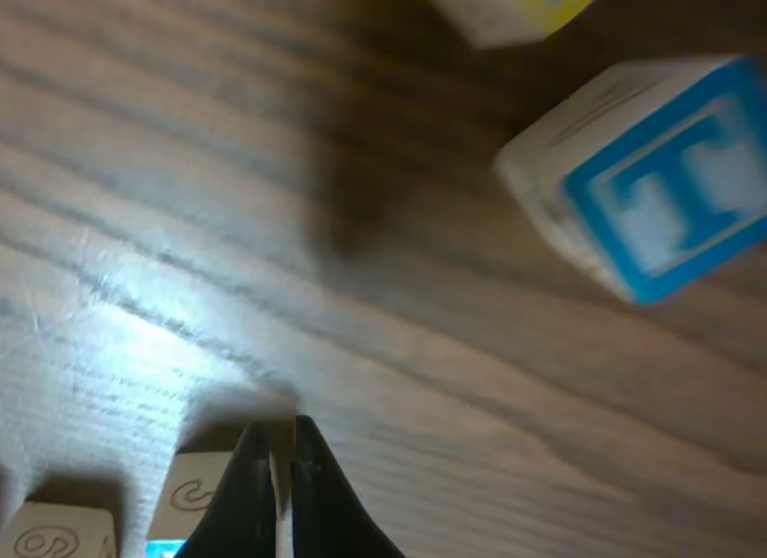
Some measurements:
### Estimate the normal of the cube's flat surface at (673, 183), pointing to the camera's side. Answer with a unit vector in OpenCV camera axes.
(0.13, 0.37, -0.92)

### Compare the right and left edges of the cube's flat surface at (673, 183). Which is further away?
The right edge.

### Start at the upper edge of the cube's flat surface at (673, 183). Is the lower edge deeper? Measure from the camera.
Yes.

